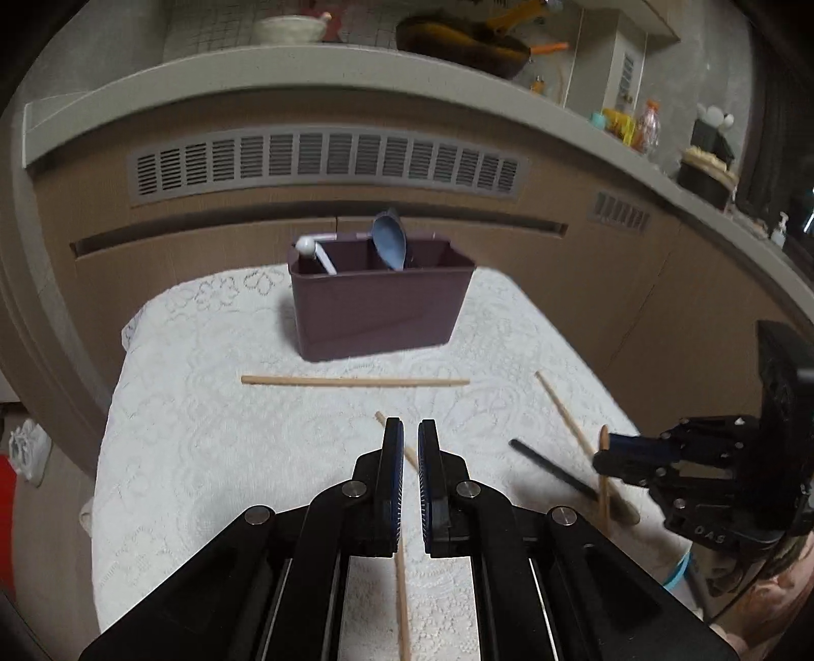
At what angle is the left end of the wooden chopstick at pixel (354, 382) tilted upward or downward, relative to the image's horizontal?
Upward by 1 deg
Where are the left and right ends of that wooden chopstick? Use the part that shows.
(240, 378) and (469, 382)
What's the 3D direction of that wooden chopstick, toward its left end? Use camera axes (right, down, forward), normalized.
[-0.97, -0.04, -0.23]
